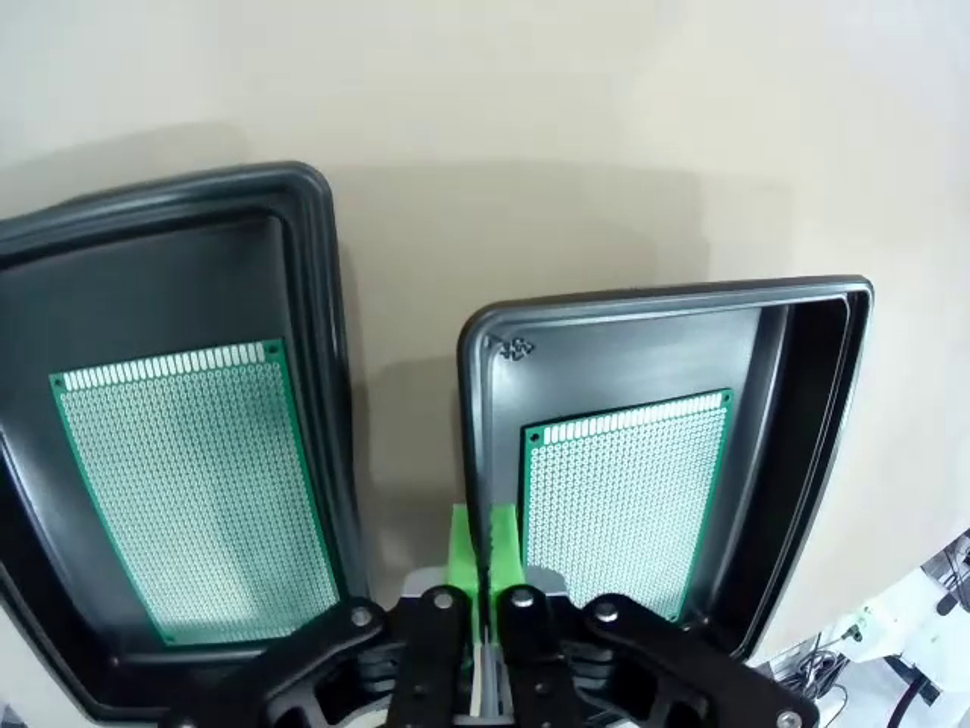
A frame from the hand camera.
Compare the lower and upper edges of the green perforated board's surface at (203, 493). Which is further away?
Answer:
the lower edge
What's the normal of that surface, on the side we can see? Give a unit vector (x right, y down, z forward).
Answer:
x=0.28, y=0.37, z=-0.89
